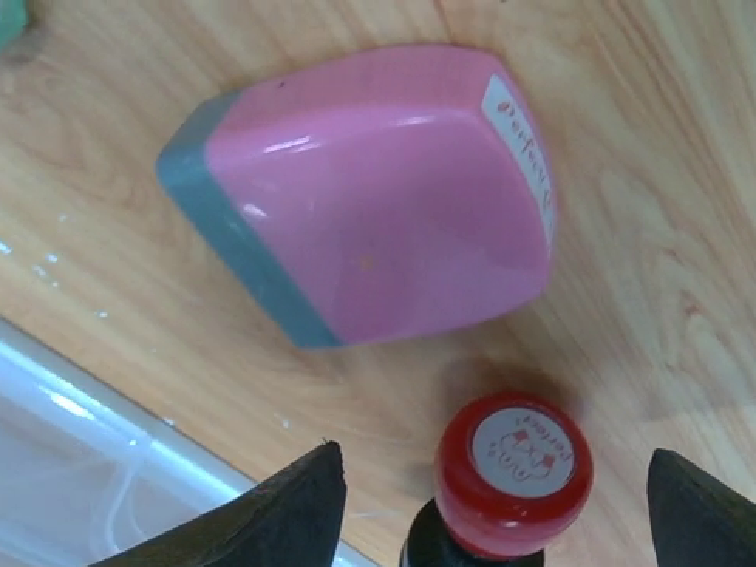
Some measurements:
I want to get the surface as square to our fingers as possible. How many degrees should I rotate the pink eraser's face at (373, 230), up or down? turn it down by 1 degree
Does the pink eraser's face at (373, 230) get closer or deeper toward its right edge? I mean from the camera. closer
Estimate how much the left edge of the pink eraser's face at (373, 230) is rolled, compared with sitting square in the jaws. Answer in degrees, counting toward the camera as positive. -7
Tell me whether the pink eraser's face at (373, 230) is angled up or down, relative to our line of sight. down
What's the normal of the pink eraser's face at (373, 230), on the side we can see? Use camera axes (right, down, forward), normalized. [-0.25, 0.67, -0.70]
